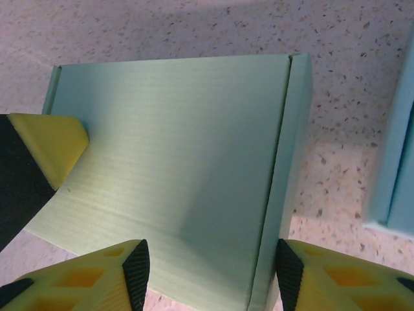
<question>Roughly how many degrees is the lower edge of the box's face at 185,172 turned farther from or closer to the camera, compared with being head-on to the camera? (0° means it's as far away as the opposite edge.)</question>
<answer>Closer to the camera by 5 degrees</answer>
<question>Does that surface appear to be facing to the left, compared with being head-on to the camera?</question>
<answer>Yes</answer>
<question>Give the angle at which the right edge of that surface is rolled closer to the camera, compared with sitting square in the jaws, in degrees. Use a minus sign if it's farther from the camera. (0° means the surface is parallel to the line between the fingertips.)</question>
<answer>24</answer>
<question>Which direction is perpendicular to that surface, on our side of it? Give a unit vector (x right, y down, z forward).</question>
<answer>[-0.43, -0.14, -0.89]</answer>
